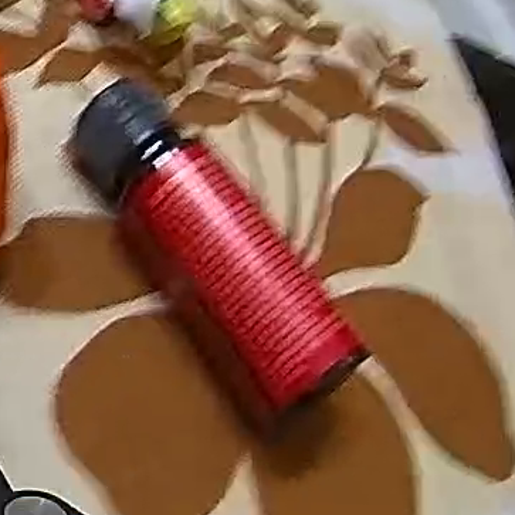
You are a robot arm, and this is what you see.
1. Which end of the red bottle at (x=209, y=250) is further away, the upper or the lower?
upper
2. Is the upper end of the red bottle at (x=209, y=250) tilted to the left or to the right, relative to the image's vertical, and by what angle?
37 deg left
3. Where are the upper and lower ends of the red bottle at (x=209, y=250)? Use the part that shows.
(x=90, y=102) and (x=317, y=404)
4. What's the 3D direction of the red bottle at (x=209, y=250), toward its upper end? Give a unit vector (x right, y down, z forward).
[-0.63, -0.74, 0.23]
